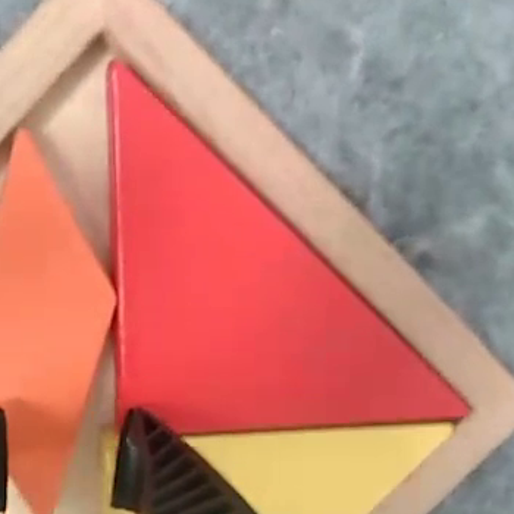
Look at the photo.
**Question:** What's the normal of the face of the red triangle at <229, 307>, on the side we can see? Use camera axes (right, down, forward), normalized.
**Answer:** (0.29, 0.10, -0.95)

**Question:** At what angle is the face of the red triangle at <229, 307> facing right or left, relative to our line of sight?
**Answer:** Right by 15 degrees

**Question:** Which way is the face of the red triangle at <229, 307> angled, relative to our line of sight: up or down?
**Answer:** Down

